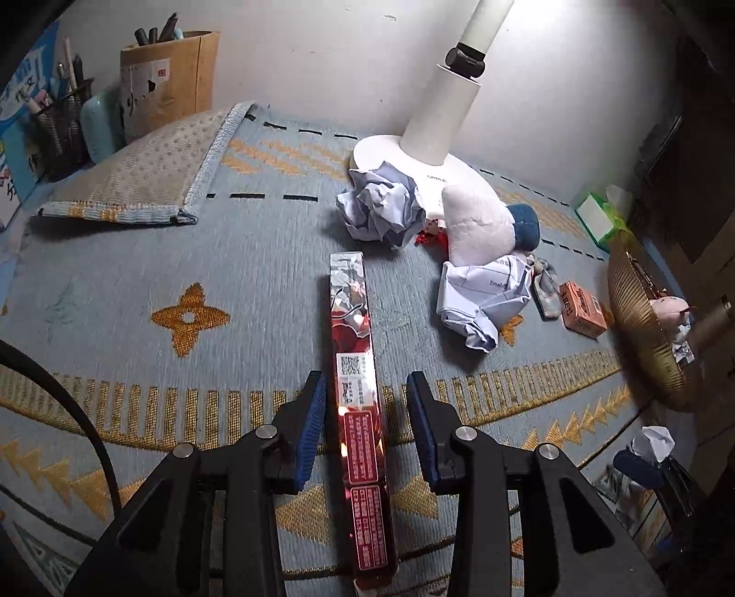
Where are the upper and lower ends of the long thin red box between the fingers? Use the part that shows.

(345, 252) and (378, 588)

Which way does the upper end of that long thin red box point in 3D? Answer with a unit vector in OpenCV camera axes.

[-0.10, -0.85, 0.52]

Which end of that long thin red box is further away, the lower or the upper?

upper

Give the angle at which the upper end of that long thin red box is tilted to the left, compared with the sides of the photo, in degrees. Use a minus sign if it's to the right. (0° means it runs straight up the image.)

6

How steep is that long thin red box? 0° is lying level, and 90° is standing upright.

1°

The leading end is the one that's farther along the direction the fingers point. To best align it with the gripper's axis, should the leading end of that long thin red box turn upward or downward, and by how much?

turn it down by 45°

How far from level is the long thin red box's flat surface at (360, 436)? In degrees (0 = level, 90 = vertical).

11°

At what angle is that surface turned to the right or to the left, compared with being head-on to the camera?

right by 4°

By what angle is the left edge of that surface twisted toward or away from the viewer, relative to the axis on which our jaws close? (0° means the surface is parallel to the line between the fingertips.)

toward by 4°

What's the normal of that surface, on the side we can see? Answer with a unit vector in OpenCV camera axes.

[0.10, -0.53, -0.85]

